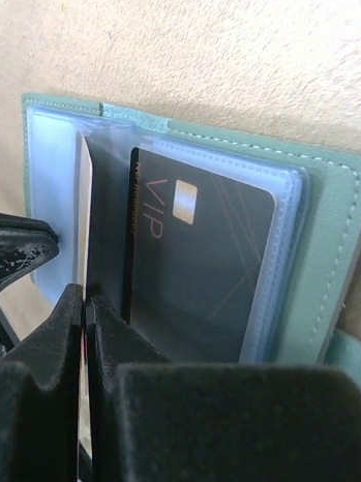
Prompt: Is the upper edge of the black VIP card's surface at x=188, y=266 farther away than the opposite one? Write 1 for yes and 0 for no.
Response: 0

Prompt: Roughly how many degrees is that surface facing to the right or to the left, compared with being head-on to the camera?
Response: Left by 46 degrees.

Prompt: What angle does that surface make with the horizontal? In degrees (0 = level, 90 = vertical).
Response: 3 degrees.

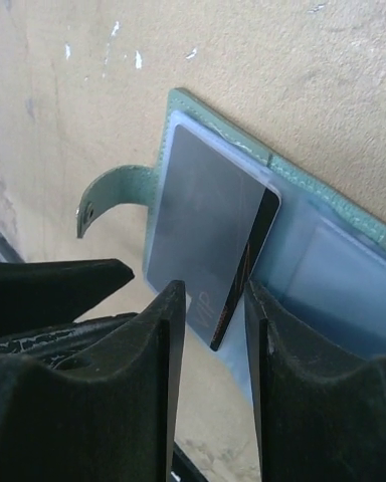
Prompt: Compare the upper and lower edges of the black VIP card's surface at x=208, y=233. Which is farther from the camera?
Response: Lower.

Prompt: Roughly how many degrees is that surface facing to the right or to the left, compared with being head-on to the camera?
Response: Left by 50 degrees.

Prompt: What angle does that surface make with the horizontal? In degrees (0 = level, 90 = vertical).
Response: 1 degree.

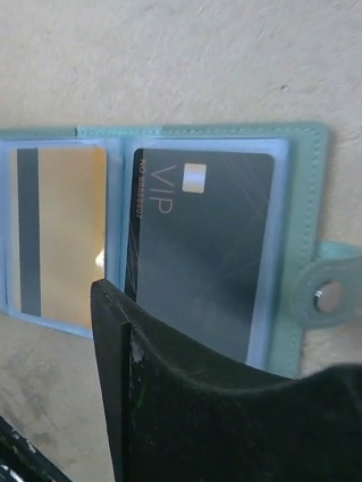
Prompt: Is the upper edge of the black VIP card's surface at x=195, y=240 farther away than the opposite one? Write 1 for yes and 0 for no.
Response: 0

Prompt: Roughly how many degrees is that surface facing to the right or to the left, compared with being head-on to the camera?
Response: Left by 18 degrees.

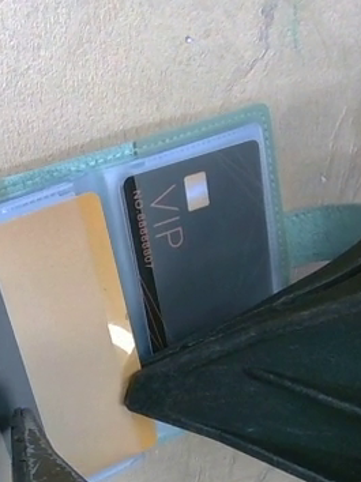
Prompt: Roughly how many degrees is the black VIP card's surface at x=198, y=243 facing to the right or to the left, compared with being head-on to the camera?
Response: Right by 41 degrees.

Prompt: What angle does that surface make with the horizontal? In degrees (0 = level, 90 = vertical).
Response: 1 degree.

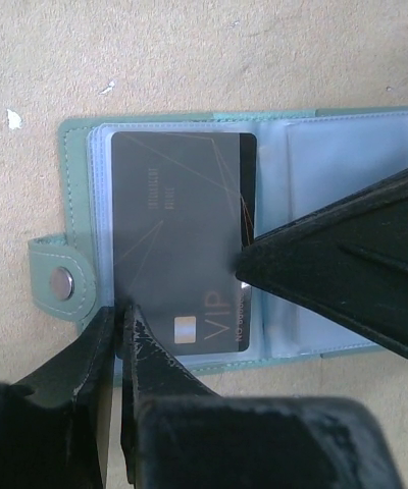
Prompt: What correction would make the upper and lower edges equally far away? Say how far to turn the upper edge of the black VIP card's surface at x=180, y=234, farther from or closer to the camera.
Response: Turn it farther from the camera by 6 degrees.

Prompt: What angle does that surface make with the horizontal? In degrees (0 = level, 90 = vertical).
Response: 3 degrees.

